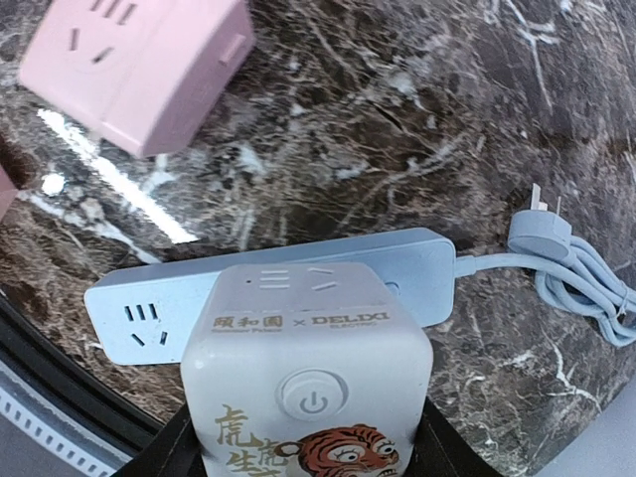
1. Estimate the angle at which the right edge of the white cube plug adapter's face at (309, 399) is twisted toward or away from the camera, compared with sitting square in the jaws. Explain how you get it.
Normal (right, down, forward): x=0.13, y=0.21, z=-0.97
Line between the fingertips: x=1.00, y=-0.01, z=0.02
Result: Away from the camera by 7°
